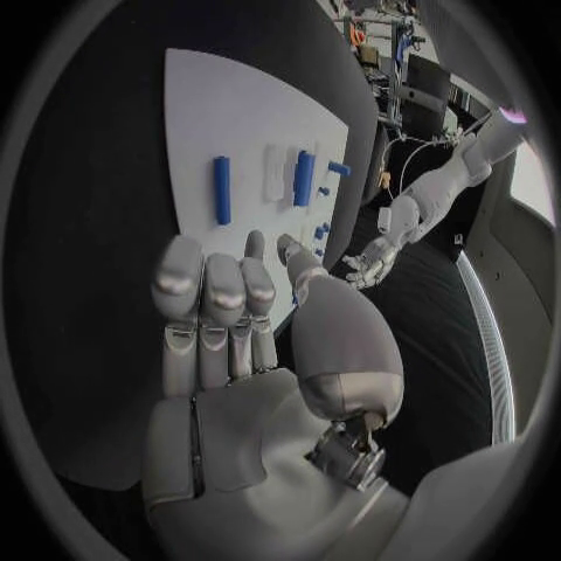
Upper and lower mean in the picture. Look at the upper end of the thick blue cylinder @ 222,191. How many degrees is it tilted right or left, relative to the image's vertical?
left by 2°
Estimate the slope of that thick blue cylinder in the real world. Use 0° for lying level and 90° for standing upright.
1°
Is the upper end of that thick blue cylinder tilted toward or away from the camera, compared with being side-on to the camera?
toward
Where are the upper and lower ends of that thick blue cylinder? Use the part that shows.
221,156 and 224,224
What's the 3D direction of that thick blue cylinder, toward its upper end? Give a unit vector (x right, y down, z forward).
x=0.11, y=-0.75, z=-0.65
